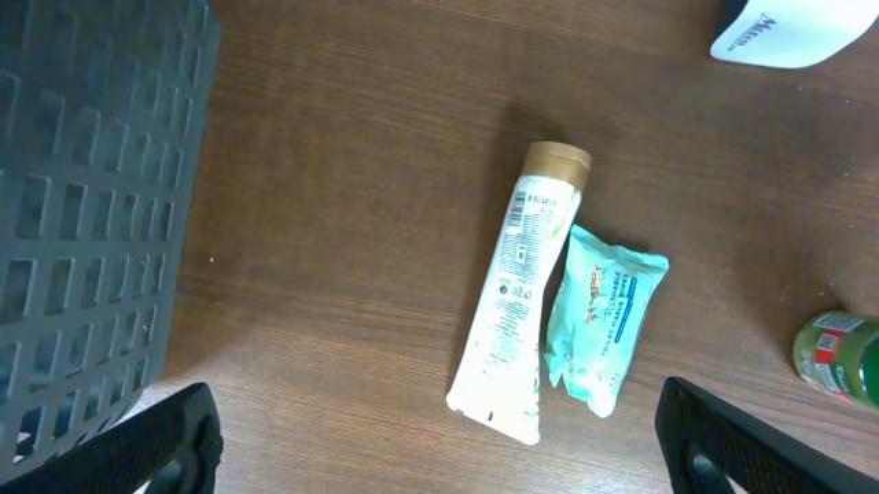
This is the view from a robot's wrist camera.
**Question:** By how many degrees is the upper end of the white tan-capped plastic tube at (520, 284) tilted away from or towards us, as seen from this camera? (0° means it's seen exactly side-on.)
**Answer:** Towards us by 7°

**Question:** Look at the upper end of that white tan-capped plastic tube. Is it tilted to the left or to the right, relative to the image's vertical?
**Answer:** To the right

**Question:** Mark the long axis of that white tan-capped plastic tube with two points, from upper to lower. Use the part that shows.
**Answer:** (559, 143) and (479, 428)

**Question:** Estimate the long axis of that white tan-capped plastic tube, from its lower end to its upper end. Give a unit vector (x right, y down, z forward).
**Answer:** x=0.25, y=-0.96, z=-0.08

